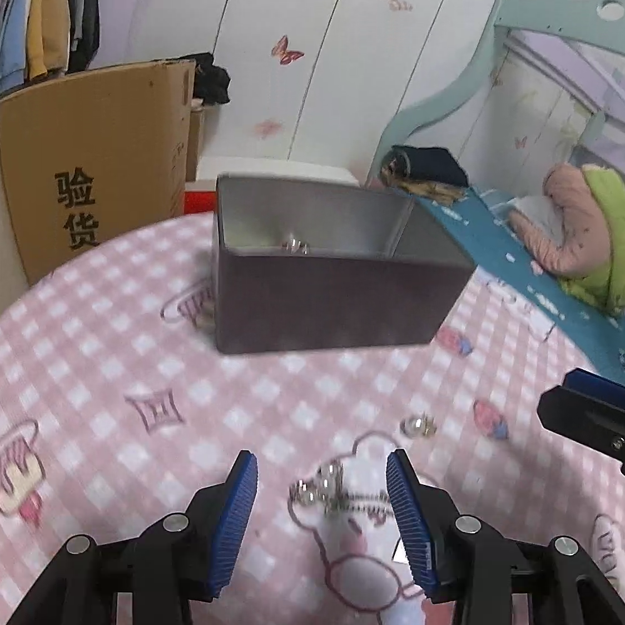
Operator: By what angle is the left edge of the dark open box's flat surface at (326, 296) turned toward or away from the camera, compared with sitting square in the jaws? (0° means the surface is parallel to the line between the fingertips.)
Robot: 15 degrees toward
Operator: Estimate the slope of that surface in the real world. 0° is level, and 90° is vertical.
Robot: 90 degrees
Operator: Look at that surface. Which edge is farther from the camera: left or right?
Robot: right
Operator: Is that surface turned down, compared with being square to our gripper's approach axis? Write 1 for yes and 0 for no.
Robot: 1
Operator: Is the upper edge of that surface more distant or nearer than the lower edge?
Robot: nearer
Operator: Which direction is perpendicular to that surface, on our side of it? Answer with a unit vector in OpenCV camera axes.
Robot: [0.24, 0.69, -0.68]
